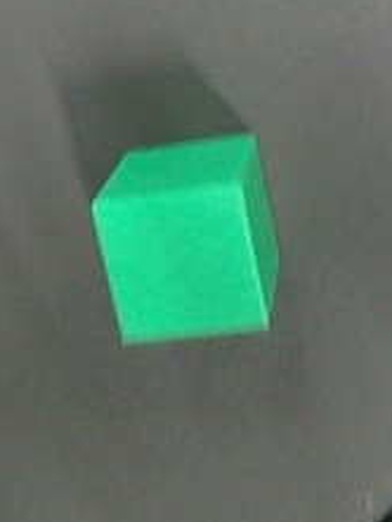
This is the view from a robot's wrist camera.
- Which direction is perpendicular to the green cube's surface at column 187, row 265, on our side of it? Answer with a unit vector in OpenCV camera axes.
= x=-0.13, y=0.38, z=-0.91
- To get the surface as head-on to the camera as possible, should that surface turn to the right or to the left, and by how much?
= Turn it 8 deg to the right.
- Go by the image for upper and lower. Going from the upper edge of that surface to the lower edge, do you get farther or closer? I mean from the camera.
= Farther.
